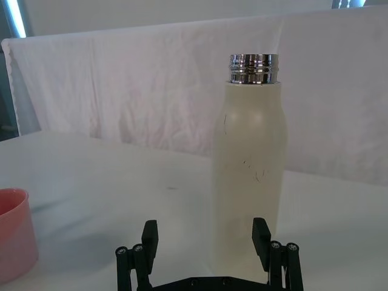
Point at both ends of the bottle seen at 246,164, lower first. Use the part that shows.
229,278 and 261,54
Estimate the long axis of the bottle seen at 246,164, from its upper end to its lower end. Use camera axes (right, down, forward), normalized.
x=-0.07, y=0.96, z=0.27
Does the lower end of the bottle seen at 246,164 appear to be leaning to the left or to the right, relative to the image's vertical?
left
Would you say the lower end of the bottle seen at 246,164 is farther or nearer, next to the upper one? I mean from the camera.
farther
